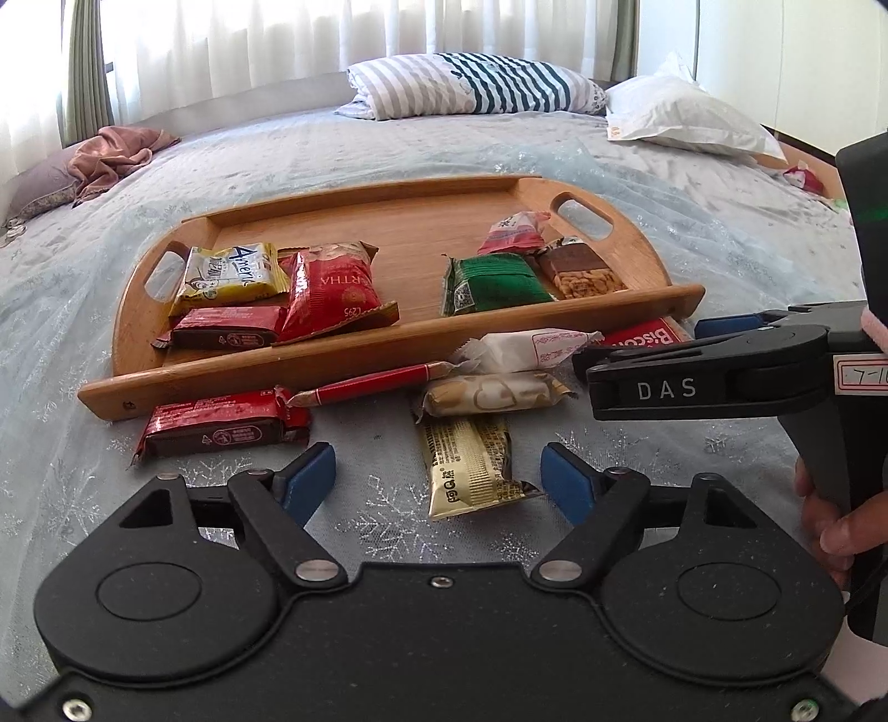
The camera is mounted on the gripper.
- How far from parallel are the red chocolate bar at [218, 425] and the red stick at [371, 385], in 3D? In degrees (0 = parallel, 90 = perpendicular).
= 10°
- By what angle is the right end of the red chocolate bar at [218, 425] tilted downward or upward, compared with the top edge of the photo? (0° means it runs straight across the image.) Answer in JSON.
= {"direction": "up", "degrees": 10}
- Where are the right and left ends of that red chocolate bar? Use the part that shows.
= [309, 409] and [129, 440]
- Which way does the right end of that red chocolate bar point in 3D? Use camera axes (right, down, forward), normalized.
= x=0.95, y=-0.18, z=0.26
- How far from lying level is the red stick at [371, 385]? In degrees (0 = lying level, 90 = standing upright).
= 7°
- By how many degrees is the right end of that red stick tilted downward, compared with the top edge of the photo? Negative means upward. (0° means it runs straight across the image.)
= -13
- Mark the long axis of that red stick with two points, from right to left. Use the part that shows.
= [456, 365] and [286, 404]
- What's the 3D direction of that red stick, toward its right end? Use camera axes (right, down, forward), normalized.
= x=0.97, y=-0.23, z=0.09
